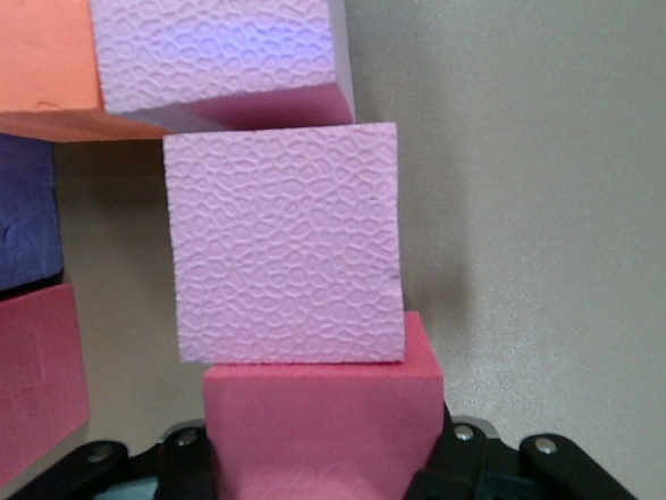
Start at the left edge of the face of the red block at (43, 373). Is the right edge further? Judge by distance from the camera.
Yes.
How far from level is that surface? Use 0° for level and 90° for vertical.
90 deg.
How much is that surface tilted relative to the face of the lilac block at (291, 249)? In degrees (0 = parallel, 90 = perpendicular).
89 deg.
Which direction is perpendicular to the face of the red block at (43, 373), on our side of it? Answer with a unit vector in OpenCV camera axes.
x=0.98, y=-0.08, z=-0.15
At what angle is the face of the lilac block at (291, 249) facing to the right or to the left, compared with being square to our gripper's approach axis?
To the left by 3 deg.
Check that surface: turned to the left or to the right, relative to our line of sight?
To the left.
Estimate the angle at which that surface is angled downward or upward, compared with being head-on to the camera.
Downward by 7 deg.
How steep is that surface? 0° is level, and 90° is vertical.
1 deg.
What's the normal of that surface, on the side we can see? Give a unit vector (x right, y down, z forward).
x=-0.12, y=0.12, z=-0.98
